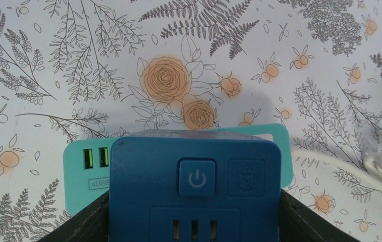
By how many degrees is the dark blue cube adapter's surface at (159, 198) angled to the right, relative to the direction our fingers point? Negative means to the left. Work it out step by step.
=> Normal (right, down, forward): [0.02, -0.01, -1.00]
Fingers: [0.00, -0.42, 0.91]
Result: 2
